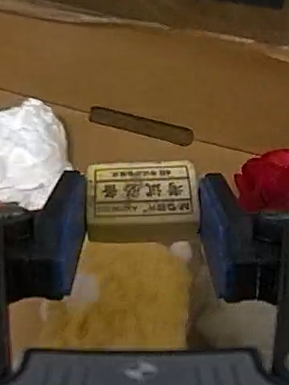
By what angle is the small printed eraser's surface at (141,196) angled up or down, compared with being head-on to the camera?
40° up

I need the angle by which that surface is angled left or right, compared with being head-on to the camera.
0°

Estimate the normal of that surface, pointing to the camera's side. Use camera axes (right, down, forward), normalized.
[0.00, -0.65, -0.76]

